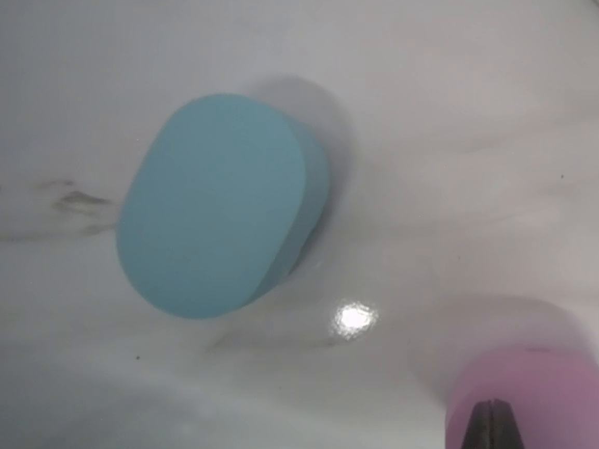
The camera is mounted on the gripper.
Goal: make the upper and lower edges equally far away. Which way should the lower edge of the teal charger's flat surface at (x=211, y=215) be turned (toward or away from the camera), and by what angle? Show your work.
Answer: Normal (right, down, forward): [-0.43, 0.05, -0.90]
Result: turn it toward the camera by 2 deg
